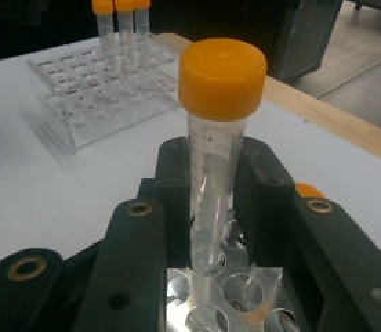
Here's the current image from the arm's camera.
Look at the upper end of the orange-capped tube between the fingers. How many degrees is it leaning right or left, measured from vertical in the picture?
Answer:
5° right
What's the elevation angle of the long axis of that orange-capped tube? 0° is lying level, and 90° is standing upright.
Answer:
85°
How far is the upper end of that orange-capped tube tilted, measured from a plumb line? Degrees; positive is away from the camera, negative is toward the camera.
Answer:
-5
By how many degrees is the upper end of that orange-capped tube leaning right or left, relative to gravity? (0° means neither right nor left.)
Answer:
2° left
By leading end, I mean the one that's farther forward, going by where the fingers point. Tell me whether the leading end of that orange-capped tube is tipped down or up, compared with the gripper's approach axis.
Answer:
down
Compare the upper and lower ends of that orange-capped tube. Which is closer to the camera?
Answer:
the upper end
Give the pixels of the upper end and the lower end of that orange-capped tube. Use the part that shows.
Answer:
(x=223, y=38) and (x=204, y=272)
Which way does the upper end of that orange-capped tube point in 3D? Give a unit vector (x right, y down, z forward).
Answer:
x=0.00, y=-0.68, z=-0.73
